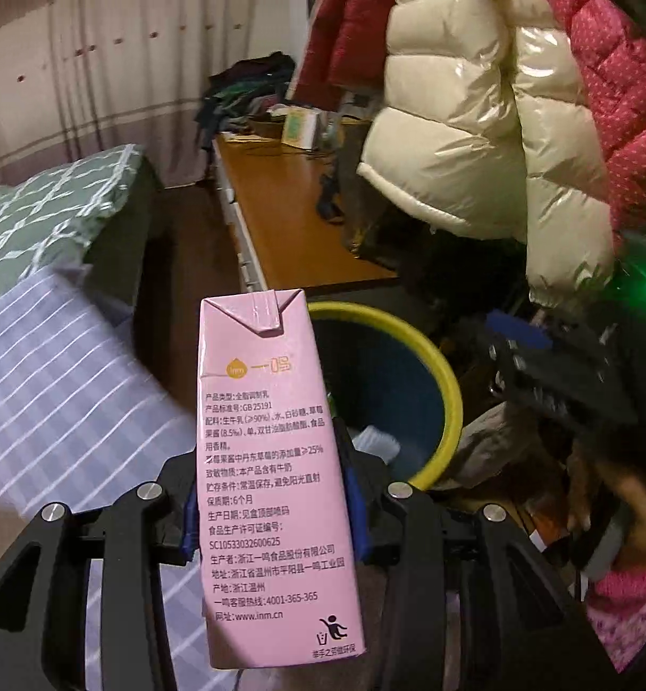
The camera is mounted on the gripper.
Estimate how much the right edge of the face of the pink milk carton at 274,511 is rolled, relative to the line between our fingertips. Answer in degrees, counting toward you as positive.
2

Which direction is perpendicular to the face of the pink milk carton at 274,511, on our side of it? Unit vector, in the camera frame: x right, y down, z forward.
[0.11, -0.59, -0.80]

